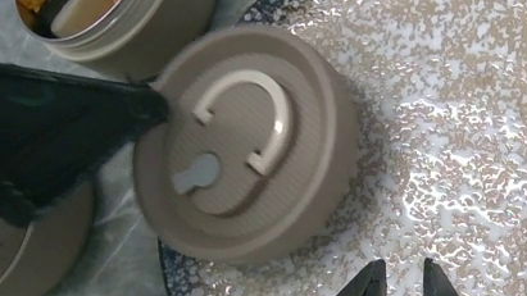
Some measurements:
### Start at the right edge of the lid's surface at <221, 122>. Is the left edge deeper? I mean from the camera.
Yes.

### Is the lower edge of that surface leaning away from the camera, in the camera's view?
No.

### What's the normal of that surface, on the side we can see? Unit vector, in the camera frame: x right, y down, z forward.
(-0.56, -0.31, -0.77)

